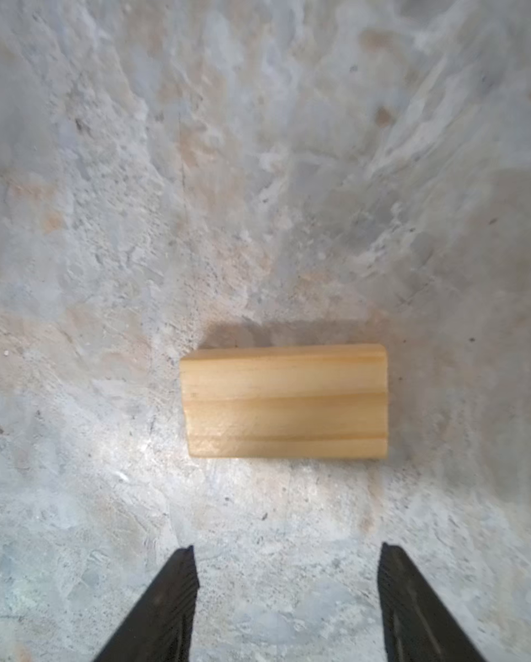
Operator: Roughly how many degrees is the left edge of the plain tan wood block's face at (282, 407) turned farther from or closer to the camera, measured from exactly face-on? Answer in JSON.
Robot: {"direction": "farther", "degrees": 9}
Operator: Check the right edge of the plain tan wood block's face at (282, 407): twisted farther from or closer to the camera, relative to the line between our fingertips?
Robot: Closer.
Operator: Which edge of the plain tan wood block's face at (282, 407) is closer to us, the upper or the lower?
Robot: The upper edge.
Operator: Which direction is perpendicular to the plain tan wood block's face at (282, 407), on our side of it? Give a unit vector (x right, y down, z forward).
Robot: [-0.19, 0.13, -0.97]
